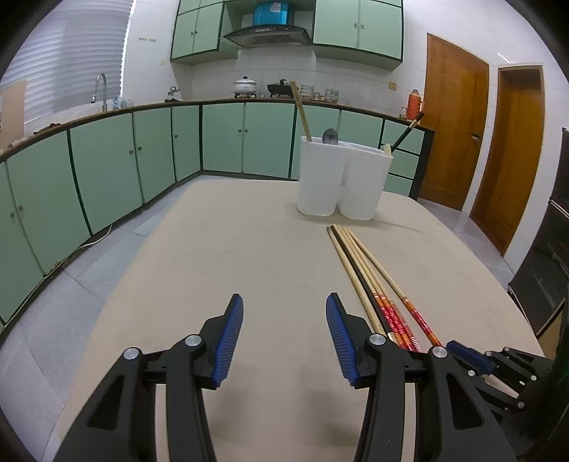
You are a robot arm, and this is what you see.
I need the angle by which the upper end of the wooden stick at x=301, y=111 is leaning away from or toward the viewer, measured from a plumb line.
Toward by 23°
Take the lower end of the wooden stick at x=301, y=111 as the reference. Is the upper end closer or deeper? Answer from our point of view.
Closer
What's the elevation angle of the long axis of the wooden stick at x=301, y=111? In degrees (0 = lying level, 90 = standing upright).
60°
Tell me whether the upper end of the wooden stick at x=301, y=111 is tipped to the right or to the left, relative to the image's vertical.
Left
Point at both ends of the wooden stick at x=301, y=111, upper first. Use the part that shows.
x=292, y=80 and x=309, y=142
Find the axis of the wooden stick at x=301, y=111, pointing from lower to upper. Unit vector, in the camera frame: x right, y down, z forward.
[-0.28, -0.58, -0.77]
